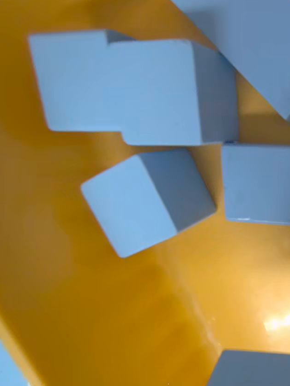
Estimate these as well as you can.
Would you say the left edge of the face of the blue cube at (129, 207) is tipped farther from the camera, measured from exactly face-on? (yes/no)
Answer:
yes
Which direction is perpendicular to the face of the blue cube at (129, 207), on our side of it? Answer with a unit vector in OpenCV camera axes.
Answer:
[-0.59, 0.20, -0.78]
